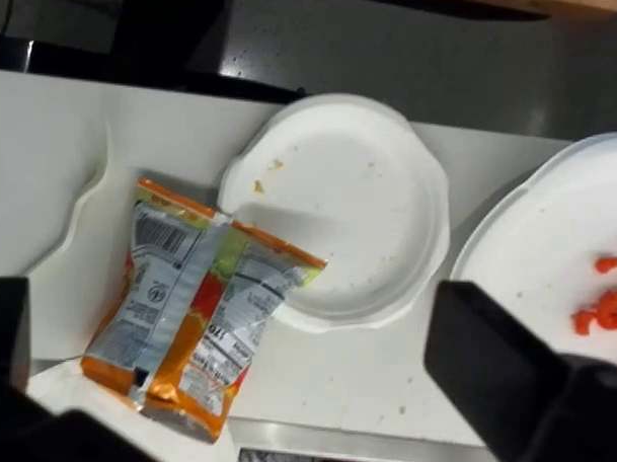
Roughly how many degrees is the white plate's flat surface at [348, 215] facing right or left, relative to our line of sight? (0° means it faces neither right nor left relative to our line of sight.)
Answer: Right by 19°
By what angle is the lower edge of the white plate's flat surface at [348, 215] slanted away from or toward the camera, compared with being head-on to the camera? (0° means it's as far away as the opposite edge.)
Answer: Toward by 3°
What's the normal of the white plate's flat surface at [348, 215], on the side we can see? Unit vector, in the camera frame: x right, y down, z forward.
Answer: (0.28, -0.03, -0.96)
